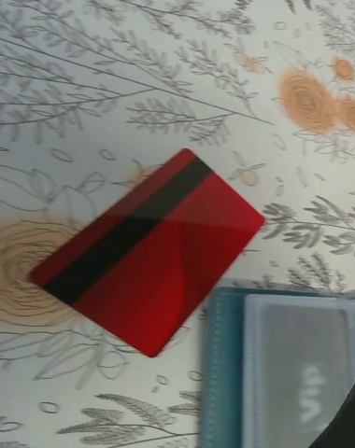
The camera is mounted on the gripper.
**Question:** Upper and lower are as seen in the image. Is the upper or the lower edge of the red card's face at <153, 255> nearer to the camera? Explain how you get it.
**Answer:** Normal (right, down, forward): x=0.31, y=-0.31, z=-0.90
Result: the lower edge

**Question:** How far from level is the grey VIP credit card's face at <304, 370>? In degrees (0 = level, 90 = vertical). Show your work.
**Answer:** Normal (right, down, forward): x=0.37, y=-0.31, z=-0.87
Up: x=0.31, y=-0.31, z=-0.90
Result: 4 deg

